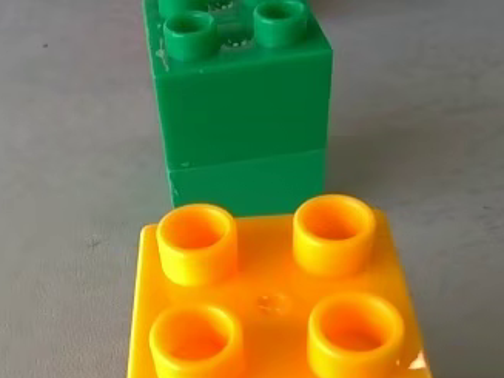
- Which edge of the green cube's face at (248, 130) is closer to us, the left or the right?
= Left
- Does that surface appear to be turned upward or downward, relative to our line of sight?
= Down
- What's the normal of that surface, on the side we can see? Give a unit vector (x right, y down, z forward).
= (0.14, 0.62, -0.77)
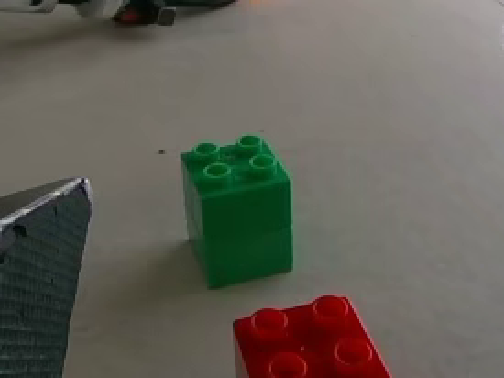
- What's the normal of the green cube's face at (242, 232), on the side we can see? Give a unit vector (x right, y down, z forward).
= (0.25, 0.45, -0.86)
